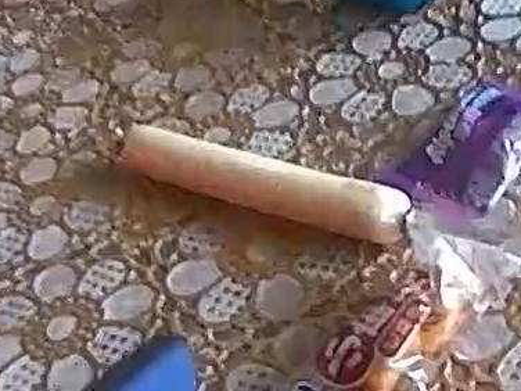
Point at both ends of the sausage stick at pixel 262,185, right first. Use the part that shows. 405,225 and 119,143
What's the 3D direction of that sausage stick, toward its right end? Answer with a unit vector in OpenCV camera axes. (0.77, 0.22, -0.59)
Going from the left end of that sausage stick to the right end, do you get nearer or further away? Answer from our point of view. Nearer
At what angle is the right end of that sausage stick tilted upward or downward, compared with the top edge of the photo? Down by 16 degrees
